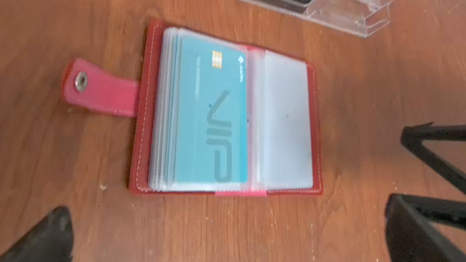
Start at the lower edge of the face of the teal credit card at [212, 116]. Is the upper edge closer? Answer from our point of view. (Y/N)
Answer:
N
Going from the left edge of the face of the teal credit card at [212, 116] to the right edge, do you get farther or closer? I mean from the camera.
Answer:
Farther
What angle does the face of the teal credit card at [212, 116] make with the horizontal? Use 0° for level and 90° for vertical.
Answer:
3 degrees
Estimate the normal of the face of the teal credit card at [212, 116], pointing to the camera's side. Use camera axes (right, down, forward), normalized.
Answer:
[0.60, -0.10, -0.79]
